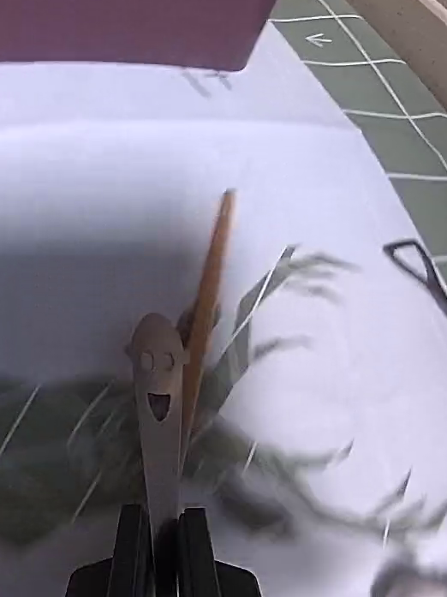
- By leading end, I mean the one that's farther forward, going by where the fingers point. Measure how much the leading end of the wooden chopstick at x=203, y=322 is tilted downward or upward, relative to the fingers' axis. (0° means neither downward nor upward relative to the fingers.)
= 49° up
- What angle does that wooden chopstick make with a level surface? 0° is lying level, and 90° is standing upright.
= 1°
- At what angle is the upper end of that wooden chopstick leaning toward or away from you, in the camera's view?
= 36° away
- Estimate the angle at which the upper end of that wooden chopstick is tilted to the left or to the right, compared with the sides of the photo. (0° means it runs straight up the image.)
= 10° right
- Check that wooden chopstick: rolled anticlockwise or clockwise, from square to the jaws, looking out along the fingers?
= clockwise
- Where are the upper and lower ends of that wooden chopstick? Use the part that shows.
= x=226, y=189 and x=178, y=455
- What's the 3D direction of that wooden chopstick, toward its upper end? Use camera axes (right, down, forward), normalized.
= (0.13, -0.80, 0.59)
